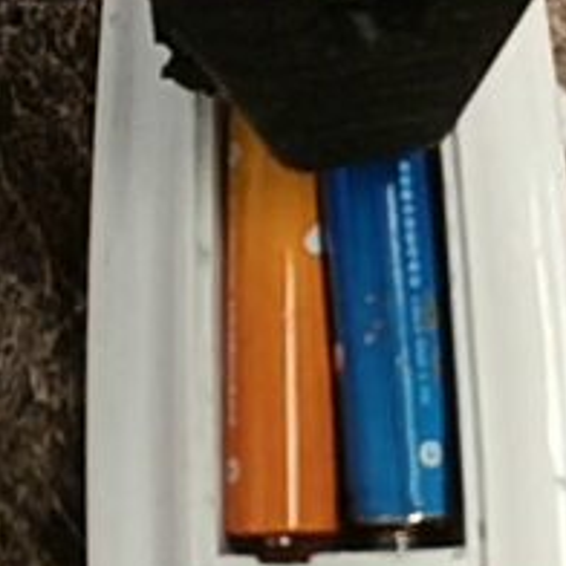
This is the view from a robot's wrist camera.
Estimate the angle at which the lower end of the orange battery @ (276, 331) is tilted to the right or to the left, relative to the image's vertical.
3° to the right.
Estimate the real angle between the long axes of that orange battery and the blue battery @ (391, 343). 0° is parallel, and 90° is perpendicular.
2°.
